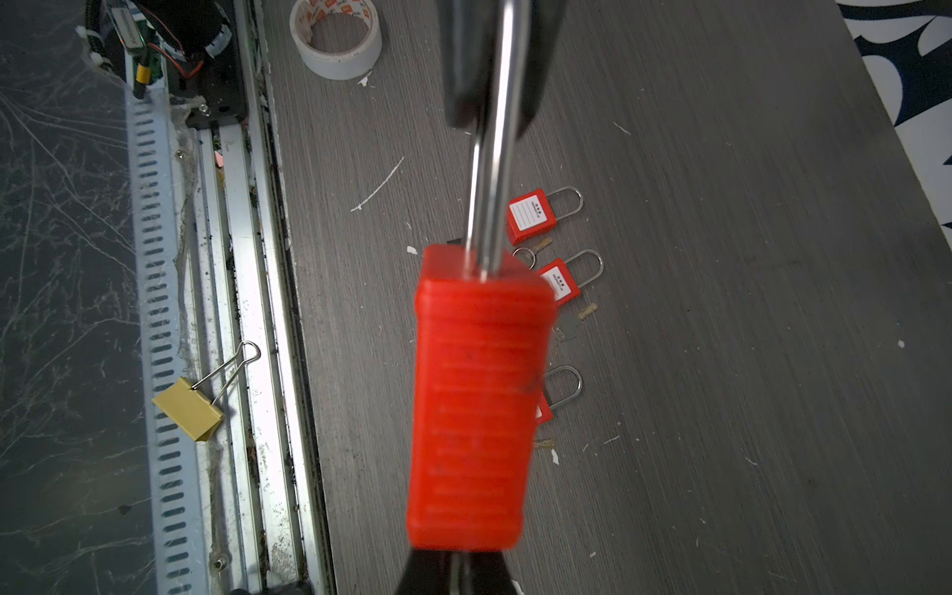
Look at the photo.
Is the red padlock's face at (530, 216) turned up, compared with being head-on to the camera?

Yes.

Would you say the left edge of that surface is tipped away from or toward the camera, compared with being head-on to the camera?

Toward the camera.

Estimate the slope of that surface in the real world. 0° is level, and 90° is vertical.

1°.

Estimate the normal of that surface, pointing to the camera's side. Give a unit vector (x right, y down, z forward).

[0.11, -0.19, -0.98]

